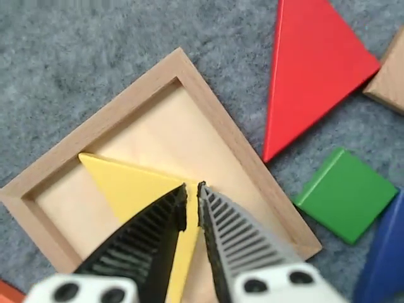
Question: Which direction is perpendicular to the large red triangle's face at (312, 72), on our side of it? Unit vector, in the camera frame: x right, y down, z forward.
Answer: [-0.08, 0.11, -0.99]

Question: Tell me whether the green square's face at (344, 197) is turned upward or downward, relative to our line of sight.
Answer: Down

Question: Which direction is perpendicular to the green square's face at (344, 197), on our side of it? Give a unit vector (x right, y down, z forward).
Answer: [-0.06, 0.11, -0.99]

